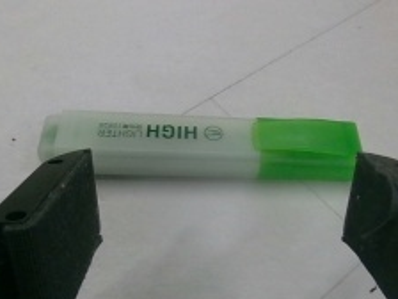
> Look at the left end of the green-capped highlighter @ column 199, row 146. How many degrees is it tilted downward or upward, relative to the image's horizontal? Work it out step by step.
Ends: left column 39, row 135; right column 358, row 157
Result: Upward by 4 degrees.
